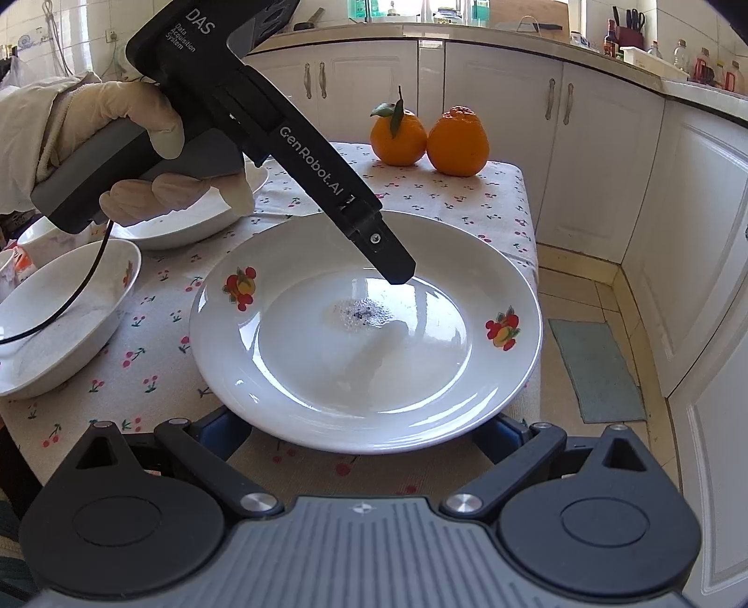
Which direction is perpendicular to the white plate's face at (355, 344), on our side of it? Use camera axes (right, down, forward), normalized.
x=0.03, y=-0.73, z=-0.68

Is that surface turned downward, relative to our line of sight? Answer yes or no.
no

